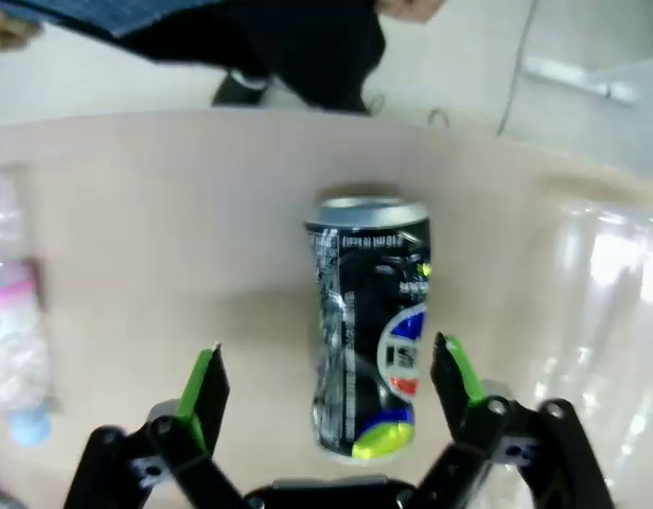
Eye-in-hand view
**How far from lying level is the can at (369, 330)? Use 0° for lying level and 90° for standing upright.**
1°

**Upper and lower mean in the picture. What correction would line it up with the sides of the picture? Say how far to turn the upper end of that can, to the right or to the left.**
turn it to the left by 2°

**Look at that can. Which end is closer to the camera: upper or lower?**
the upper end

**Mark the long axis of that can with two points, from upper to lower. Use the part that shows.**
(373, 196) and (362, 463)

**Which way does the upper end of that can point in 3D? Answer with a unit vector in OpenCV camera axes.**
(0.00, -0.98, -0.20)

